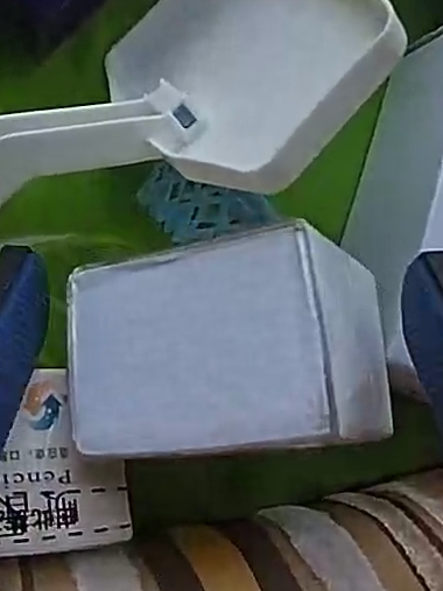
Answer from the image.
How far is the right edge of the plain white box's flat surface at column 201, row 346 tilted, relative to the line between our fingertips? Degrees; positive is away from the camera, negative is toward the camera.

-25

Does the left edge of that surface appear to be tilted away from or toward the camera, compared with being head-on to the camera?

away from the camera

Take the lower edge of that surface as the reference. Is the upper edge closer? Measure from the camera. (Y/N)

N

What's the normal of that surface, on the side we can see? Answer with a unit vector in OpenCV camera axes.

x=-0.41, y=-0.21, z=-0.89

